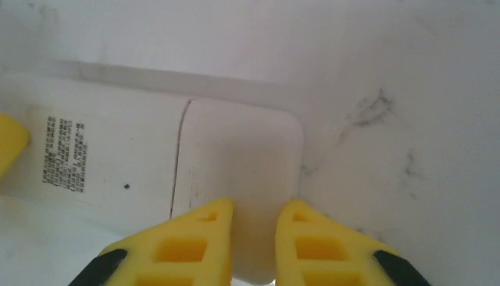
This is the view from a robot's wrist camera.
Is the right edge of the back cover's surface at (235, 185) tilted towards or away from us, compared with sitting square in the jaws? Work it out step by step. Normal (right, down, forward): [-0.22, 0.12, -0.97]
Line between the fingertips: [1.00, 0.00, -0.01]
Result: towards
